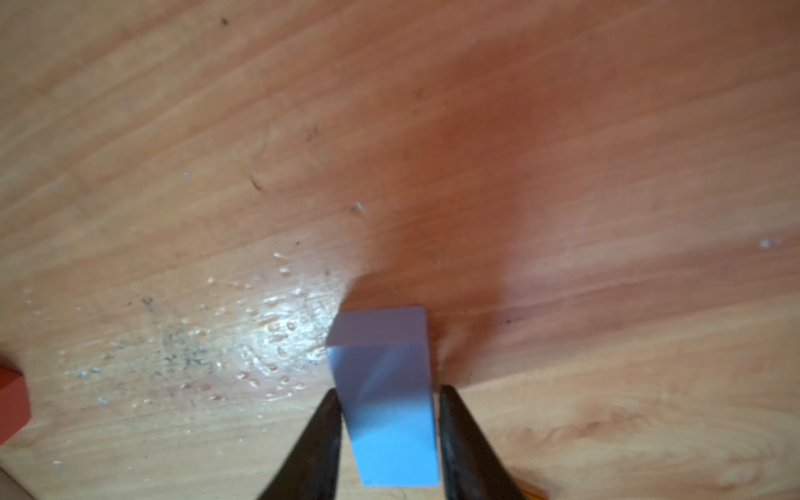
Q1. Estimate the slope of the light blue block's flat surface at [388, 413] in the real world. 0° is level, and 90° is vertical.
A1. 2°

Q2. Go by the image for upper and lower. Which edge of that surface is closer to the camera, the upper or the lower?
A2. Upper

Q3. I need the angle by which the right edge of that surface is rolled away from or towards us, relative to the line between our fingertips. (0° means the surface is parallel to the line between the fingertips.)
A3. Towards by 3°

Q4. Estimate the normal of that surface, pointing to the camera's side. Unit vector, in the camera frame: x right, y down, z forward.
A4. (-0.03, 0.38, -0.92)

